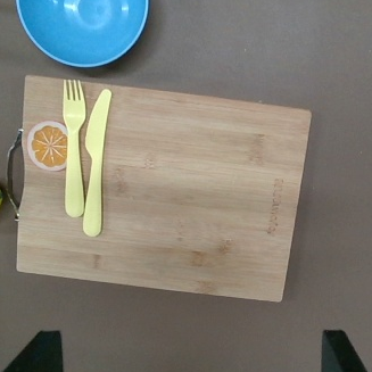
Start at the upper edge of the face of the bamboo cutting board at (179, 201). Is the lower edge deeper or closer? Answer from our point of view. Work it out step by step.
Normal (right, down, forward): (-0.07, 0.21, -0.98)
Result: deeper

